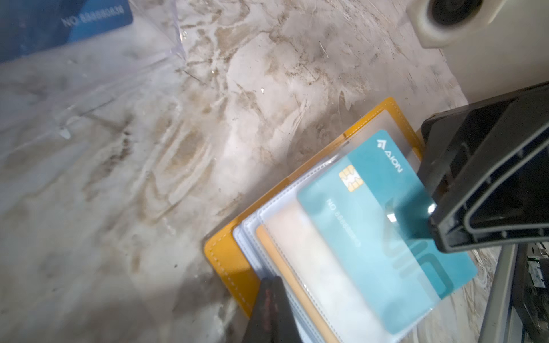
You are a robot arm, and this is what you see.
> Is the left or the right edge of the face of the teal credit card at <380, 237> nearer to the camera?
left
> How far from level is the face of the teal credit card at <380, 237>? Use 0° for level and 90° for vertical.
29 degrees
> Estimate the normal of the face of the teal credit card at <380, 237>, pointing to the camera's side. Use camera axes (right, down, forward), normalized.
[0.07, -0.14, -0.99]
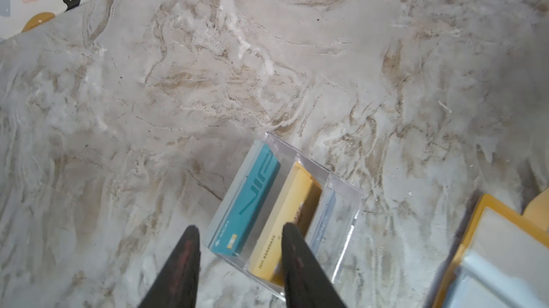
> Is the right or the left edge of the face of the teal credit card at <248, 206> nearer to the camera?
left
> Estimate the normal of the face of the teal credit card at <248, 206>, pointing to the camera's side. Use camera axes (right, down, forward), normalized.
[0.73, 0.23, -0.65]
